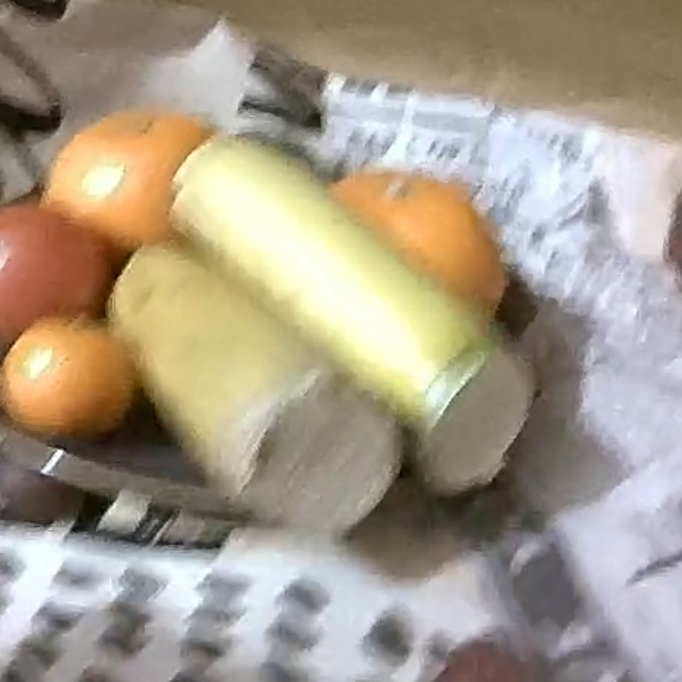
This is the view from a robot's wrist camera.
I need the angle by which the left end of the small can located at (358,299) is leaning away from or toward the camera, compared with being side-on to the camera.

away from the camera by 34°

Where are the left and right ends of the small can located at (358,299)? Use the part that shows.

(188,158) and (515,454)

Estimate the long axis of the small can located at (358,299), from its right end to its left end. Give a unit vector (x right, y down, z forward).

[-0.62, -0.59, 0.52]

